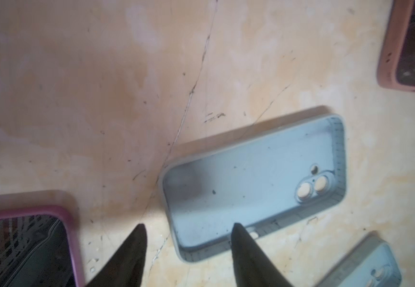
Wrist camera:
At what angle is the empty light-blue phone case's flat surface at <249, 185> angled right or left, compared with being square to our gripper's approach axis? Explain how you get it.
Normal (right, down, forward): [0.31, 0.17, -0.93]
Fingers: [-0.12, -0.46, 0.88]
Result: 12 degrees right
